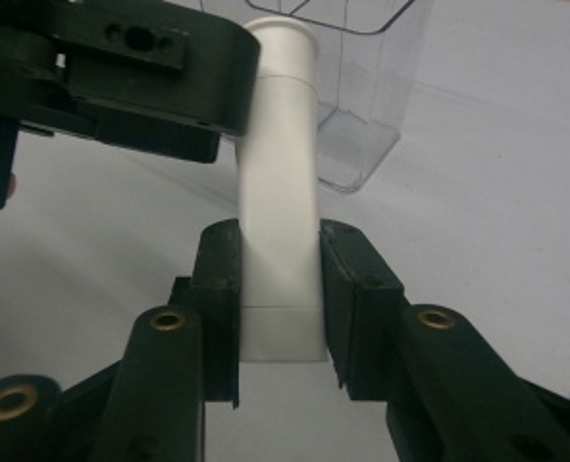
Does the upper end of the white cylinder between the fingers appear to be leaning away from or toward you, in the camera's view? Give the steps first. Ends: upper (x=282, y=17); lower (x=278, y=361)
Axis, lower to upper (right, down, forward): (0.01, -0.98, 0.18)
Result: Away from me.
